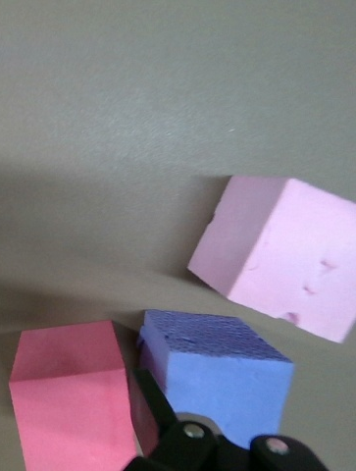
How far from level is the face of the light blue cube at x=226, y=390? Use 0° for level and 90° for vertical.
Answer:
2 degrees
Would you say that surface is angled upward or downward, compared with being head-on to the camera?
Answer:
downward
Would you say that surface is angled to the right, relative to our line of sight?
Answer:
yes
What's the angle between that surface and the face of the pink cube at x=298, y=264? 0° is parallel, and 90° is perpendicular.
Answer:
1 degree
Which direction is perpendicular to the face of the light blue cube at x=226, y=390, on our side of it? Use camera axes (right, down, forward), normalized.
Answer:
[0.28, 0.16, -0.95]
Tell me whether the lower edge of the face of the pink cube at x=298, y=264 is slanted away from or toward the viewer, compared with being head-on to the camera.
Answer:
away from the viewer
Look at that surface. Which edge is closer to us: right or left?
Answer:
the left edge
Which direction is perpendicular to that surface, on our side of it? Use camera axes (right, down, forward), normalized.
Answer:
[0.29, 0.18, -0.94]
